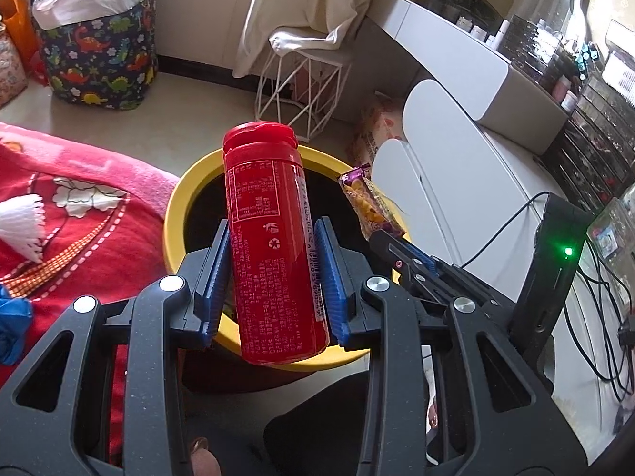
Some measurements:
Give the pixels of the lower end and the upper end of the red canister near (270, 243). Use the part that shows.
(286, 364) and (255, 121)
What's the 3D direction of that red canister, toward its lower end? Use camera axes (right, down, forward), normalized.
(0.16, 0.98, -0.11)
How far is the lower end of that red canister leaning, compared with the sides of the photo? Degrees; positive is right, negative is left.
7
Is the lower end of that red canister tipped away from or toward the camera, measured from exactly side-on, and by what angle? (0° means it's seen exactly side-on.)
Toward by 8 degrees.
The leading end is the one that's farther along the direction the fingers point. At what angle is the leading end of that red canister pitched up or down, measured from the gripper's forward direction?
Up by 51 degrees.
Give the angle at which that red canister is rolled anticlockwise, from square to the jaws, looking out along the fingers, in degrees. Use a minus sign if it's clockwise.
9
